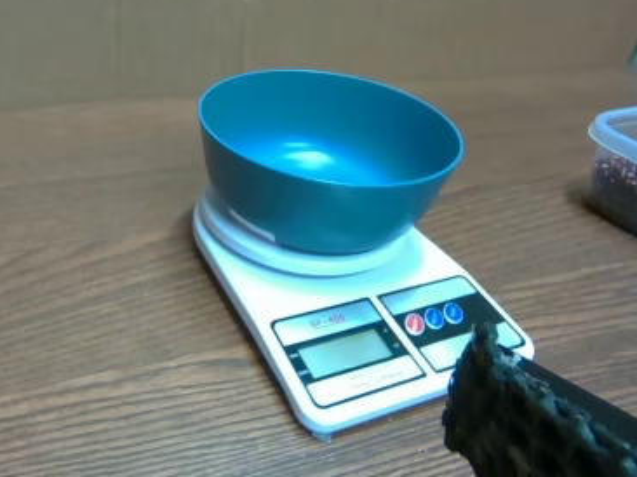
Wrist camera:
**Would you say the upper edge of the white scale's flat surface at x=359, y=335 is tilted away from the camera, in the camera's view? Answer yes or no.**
yes

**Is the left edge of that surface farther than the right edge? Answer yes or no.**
no

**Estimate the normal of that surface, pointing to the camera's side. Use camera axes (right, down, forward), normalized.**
x=0.23, y=-0.73, z=-0.64

